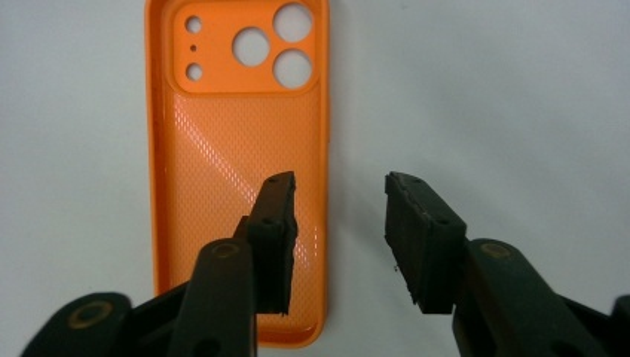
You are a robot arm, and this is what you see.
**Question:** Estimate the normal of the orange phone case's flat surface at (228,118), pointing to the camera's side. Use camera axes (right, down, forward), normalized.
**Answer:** [-0.08, 0.07, -0.99]

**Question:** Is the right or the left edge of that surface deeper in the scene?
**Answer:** the left edge

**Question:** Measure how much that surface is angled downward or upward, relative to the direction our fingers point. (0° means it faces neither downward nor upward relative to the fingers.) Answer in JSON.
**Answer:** {"direction": "up", "degrees": 13}

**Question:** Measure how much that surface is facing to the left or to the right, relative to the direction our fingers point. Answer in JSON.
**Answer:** {"direction": "left", "degrees": 5}

